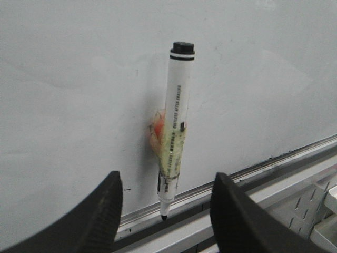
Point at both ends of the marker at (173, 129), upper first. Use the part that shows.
(182, 42) and (164, 220)
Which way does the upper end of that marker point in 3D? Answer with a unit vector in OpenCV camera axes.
x=0.08, y=-0.89, z=-0.45
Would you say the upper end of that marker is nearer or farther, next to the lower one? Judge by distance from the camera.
Nearer.
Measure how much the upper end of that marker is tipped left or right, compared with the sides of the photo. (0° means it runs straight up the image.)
Right by 6 deg.
